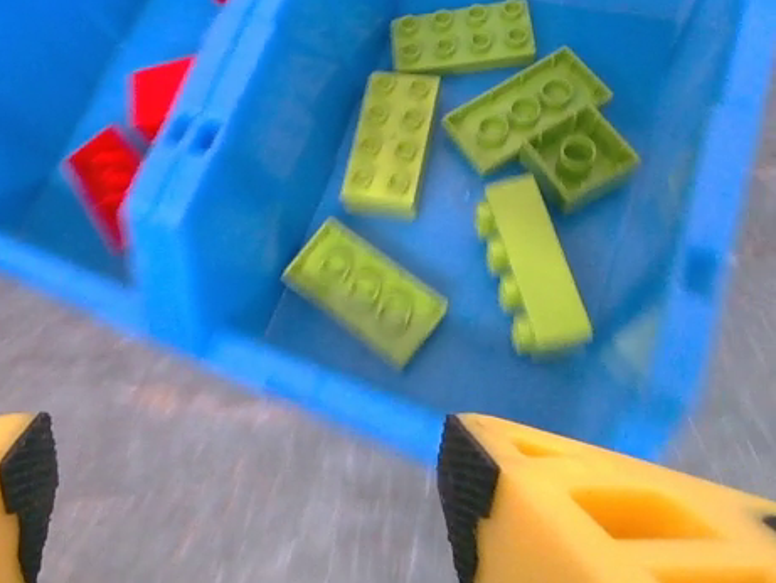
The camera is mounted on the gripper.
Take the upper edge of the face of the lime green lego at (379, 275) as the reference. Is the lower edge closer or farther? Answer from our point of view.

Closer

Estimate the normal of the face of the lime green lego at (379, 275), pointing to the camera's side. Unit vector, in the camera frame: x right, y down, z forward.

x=-0.06, y=-0.25, z=-0.97

